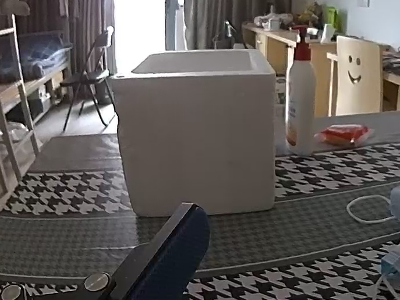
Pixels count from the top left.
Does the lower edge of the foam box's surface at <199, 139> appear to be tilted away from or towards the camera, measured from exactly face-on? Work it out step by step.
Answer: Normal (right, down, forward): (-0.02, 0.41, -0.91)
Result: away from the camera
